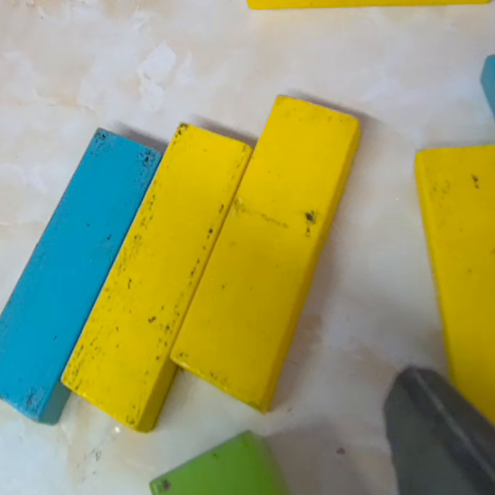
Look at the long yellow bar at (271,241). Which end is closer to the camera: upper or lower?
The lower end
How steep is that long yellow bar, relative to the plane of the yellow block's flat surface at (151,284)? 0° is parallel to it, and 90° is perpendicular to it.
0°
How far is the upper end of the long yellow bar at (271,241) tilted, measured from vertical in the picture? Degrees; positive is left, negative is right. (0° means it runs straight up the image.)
-19
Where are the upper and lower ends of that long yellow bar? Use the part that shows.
(320,103) and (219,389)
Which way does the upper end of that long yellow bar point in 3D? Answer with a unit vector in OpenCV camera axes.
(0.38, -0.90, 0.22)
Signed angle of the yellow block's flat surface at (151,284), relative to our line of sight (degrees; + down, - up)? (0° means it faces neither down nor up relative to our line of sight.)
-15
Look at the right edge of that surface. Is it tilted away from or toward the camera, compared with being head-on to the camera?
Toward the camera
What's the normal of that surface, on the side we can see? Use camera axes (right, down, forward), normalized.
(-0.16, -0.30, -0.94)
